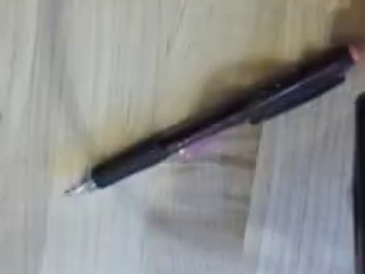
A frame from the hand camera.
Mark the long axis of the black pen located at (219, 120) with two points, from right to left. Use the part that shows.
(355, 58) and (65, 189)

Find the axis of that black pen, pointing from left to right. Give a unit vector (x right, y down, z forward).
(0.86, -0.38, -0.34)

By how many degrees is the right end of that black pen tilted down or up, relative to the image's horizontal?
24° up

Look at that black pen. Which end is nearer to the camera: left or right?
The right end

